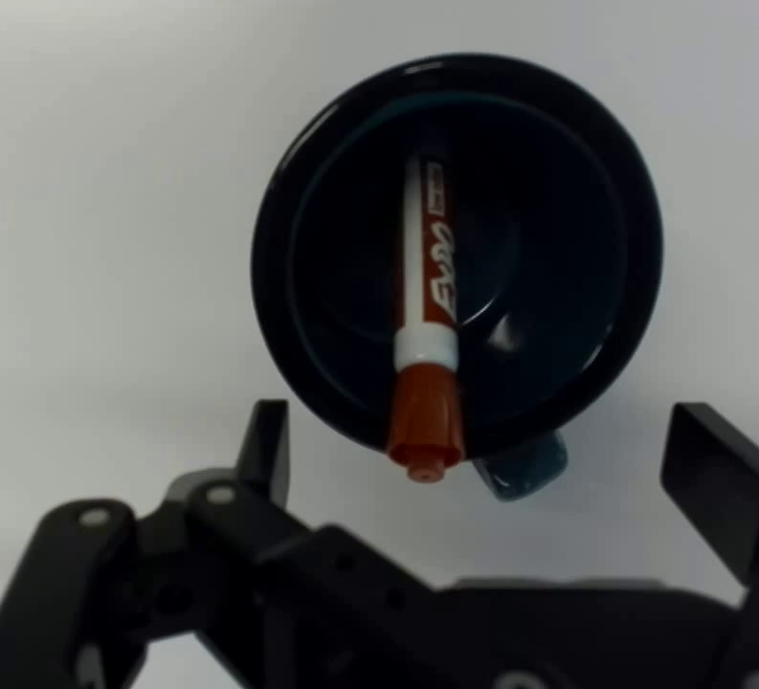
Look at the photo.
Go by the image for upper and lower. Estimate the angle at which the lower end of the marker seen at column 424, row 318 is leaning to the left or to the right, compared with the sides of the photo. 2 degrees right
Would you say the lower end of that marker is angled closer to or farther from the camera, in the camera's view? closer
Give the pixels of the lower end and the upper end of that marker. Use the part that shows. column 429, row 482 and column 420, row 150
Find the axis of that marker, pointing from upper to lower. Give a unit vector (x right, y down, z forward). [-0.01, 0.86, -0.51]
